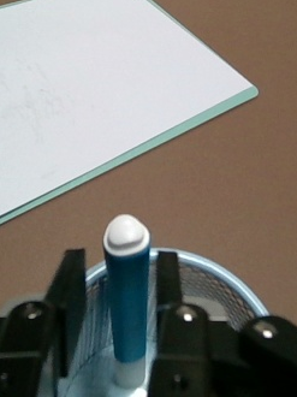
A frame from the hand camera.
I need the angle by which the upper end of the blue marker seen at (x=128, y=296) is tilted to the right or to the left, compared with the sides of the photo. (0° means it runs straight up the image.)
3 degrees left
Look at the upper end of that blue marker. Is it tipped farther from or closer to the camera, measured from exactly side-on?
closer
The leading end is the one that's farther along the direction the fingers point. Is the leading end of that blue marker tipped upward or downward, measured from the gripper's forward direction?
down
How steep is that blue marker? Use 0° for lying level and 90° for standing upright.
78 degrees
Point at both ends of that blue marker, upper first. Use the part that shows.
(x=124, y=214) and (x=133, y=389)
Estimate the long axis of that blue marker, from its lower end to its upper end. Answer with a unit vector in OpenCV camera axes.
[0.00, -0.68, -0.73]
